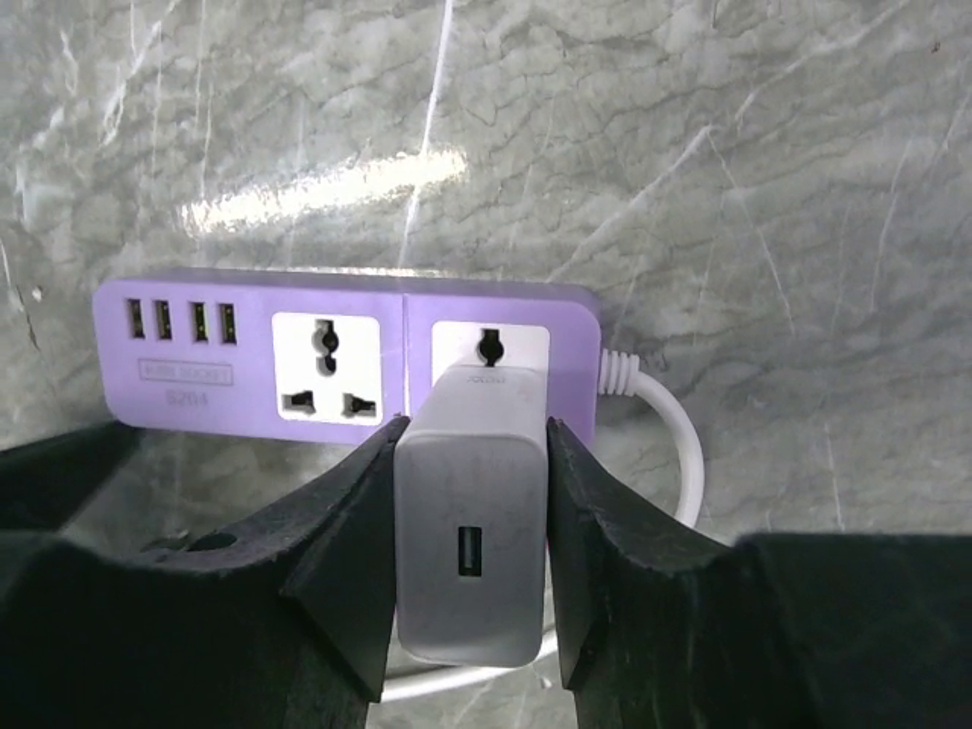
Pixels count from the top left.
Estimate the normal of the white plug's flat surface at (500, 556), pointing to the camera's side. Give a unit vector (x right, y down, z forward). (-0.08, 0.20, -0.98)
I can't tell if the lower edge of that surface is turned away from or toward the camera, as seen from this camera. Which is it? Away
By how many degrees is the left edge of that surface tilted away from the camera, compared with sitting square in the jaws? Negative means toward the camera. 3
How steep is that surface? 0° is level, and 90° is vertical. 6°
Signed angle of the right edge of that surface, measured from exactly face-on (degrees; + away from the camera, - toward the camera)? -3
